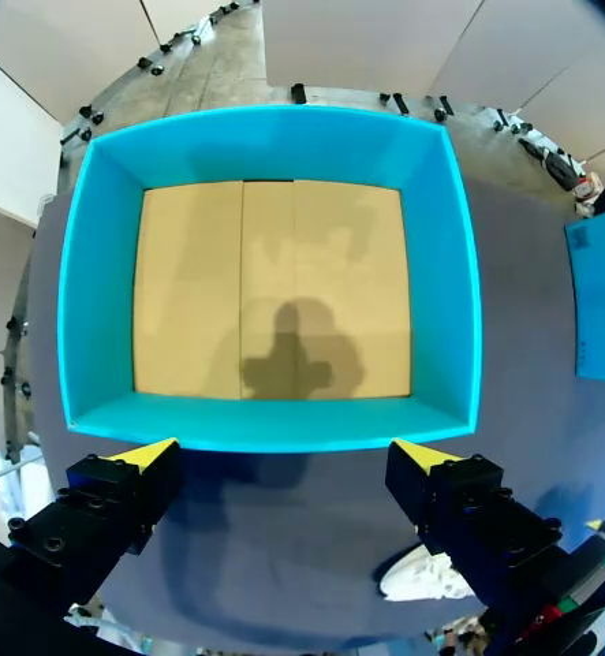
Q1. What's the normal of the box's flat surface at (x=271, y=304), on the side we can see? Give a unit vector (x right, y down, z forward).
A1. x=0.07, y=-0.02, z=-1.00

